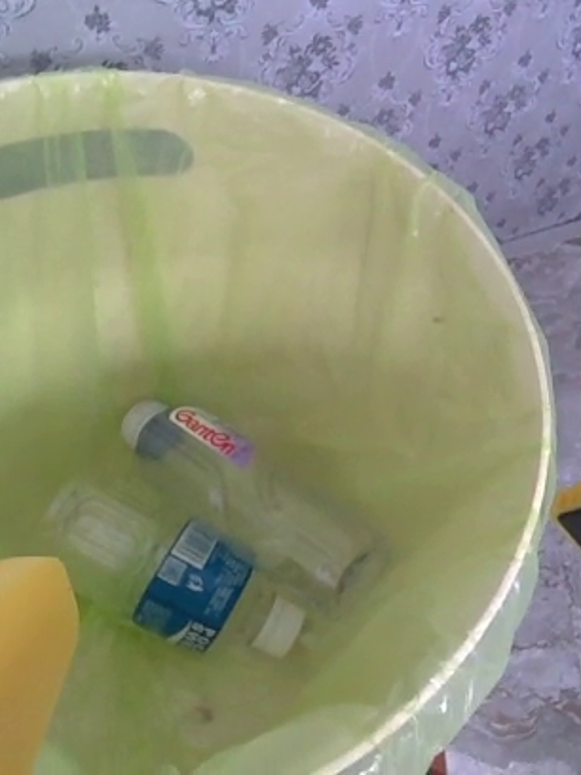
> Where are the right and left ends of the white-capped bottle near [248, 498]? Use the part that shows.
[363, 586] and [132, 407]
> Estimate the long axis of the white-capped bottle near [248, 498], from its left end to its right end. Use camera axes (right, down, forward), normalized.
x=0.78, y=0.60, z=-0.18
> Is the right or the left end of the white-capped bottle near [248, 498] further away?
The left end
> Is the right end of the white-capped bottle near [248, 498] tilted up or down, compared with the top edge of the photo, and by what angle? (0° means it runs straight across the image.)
Down by 38°
